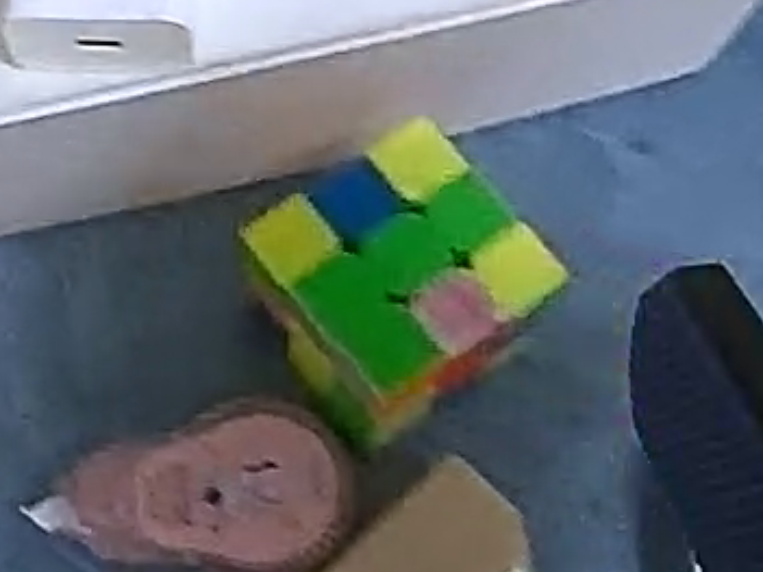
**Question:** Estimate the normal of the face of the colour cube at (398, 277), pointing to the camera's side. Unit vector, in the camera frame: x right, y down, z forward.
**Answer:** x=0.06, y=-0.34, z=-0.94

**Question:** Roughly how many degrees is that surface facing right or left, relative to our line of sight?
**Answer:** Right by 4°

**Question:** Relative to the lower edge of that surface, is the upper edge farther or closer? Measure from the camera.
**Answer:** Farther

